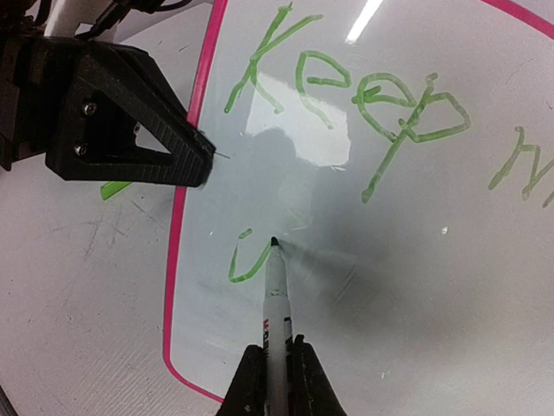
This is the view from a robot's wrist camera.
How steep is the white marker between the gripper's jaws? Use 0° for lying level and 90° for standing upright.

29 degrees

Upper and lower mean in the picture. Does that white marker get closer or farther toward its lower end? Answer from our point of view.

Closer

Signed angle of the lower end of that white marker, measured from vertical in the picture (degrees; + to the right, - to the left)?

1

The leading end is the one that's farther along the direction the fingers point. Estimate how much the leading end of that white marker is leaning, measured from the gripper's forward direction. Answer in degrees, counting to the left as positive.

0

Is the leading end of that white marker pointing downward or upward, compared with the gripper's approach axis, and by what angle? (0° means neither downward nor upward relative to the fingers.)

3 degrees upward

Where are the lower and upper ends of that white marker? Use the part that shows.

(279,415) and (276,237)

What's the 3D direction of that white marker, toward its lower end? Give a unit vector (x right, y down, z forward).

x=0.01, y=0.50, z=-0.87

